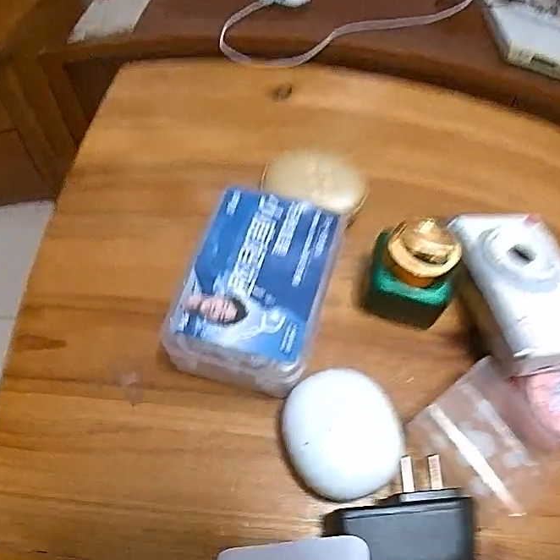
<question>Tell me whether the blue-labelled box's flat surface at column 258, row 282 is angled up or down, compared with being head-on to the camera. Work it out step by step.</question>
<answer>Normal (right, down, forward): (0.06, -0.51, -0.86)
Result: up</answer>
